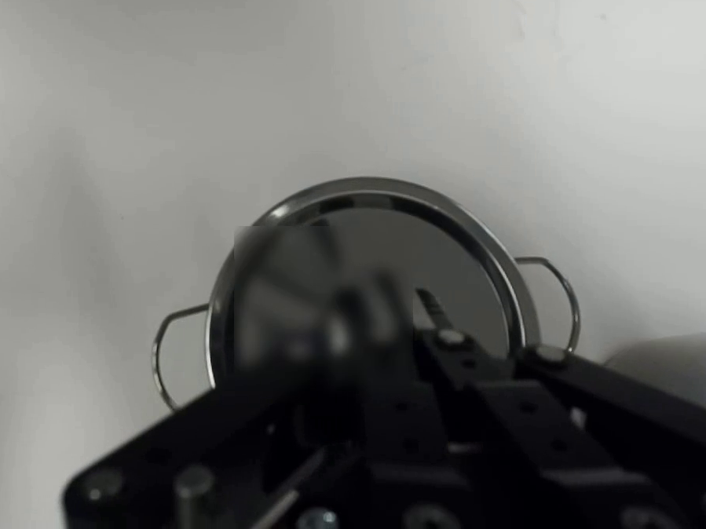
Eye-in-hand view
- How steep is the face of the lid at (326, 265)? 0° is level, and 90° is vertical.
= 5°.
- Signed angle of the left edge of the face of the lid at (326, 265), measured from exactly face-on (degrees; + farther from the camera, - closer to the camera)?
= -7
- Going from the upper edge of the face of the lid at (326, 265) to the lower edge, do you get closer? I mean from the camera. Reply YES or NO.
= YES
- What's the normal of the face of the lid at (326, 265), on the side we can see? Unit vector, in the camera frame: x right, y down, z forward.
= x=0.15, y=-0.22, z=-0.96
